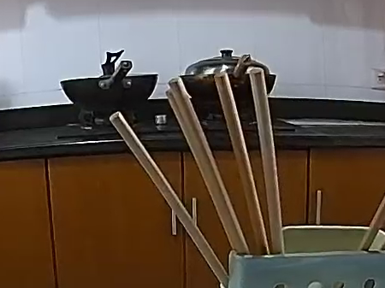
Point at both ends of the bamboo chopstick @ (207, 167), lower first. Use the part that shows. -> (241, 255) and (170, 80)
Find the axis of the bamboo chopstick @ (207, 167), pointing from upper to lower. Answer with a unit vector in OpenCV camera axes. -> (0.35, 0.85, 0.38)
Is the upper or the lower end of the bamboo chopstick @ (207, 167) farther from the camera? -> Lower
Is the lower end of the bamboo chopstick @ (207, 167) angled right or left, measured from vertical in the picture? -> Right
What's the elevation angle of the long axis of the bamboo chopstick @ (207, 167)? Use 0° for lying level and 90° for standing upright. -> 63 degrees
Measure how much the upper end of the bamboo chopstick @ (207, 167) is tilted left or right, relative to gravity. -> Left by 21 degrees
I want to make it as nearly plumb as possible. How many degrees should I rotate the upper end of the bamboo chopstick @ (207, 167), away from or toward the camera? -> Turn it away from the camera by 20 degrees
